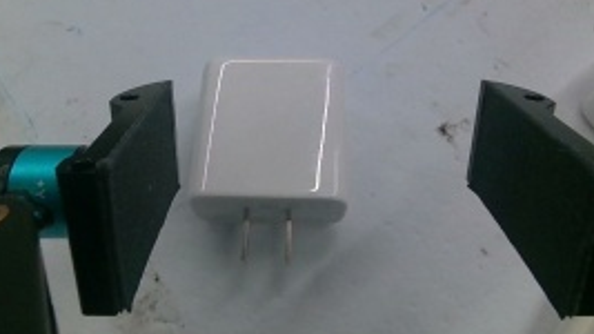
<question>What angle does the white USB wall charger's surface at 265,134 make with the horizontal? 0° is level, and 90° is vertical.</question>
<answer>1°</answer>
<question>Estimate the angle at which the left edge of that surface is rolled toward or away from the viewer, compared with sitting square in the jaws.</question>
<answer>0°</answer>
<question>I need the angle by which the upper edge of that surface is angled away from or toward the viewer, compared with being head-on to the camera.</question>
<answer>Away by 26°</answer>
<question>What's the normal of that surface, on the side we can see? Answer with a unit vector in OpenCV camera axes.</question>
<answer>x=0.03, y=-0.38, z=-0.92</answer>
